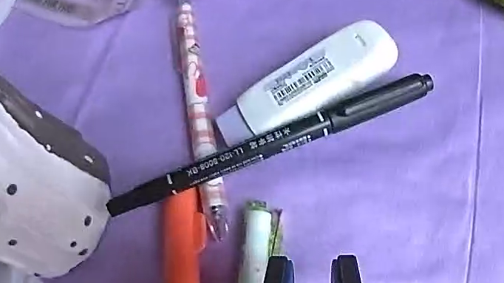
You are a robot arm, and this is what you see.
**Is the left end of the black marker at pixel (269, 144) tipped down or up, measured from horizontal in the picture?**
Down

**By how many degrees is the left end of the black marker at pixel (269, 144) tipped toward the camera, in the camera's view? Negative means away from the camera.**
-3

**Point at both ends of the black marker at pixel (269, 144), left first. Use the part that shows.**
(107, 210) and (432, 80)

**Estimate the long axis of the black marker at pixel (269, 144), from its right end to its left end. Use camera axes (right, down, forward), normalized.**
[-0.93, 0.37, 0.08]

